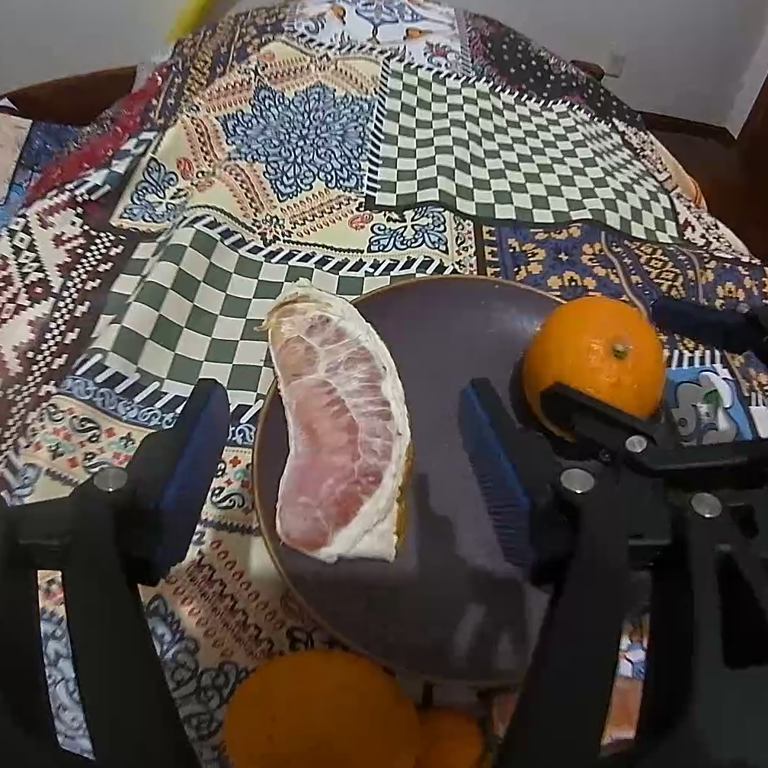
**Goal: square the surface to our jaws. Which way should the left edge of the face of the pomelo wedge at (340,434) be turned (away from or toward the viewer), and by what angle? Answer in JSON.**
{"turn": "away", "degrees": 2}

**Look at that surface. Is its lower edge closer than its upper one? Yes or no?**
yes

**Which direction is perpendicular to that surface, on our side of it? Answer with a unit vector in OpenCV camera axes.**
[0.13, -0.33, -0.94]

